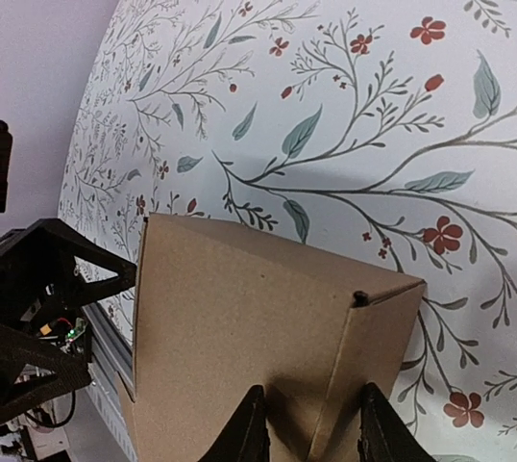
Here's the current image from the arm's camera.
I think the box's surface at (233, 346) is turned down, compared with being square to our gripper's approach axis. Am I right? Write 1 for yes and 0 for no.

0

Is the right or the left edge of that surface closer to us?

right

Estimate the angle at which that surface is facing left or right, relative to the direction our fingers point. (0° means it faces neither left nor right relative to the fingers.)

37 degrees left

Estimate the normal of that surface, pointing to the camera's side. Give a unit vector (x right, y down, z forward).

[-0.68, -0.06, -0.73]

